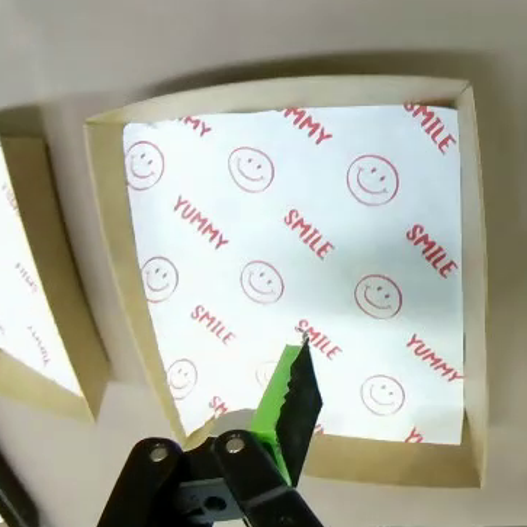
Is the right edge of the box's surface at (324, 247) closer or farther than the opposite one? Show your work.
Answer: Normal (right, down, forward): x=-0.39, y=0.41, z=-0.83
Result: Closer
